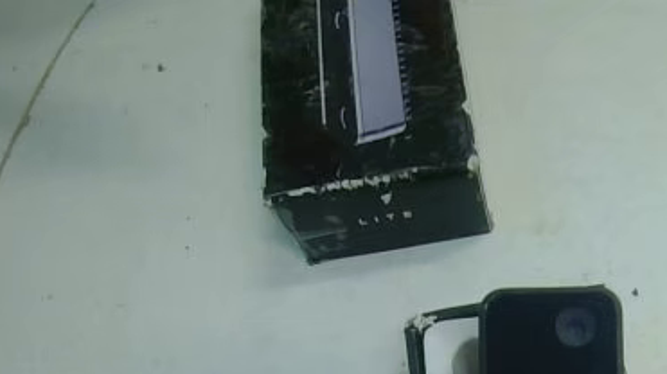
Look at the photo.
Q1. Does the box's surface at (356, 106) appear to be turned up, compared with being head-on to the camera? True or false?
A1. true

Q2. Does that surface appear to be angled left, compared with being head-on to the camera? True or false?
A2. true

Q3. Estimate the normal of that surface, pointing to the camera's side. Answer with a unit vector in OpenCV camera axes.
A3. x=-0.32, y=-0.64, z=-0.70

